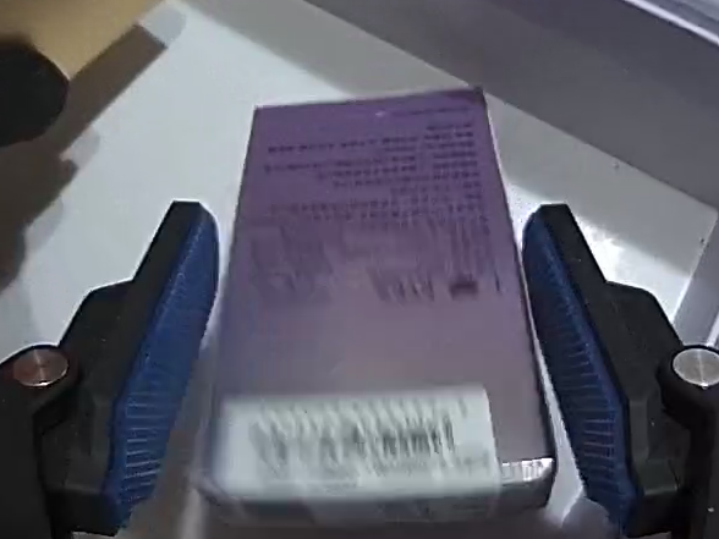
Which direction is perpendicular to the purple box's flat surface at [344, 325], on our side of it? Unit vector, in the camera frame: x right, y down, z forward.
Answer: x=-0.14, y=-0.63, z=-0.76
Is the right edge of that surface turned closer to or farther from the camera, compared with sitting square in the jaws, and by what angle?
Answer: closer by 8°
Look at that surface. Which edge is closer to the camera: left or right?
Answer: right
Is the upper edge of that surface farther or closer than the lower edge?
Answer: farther
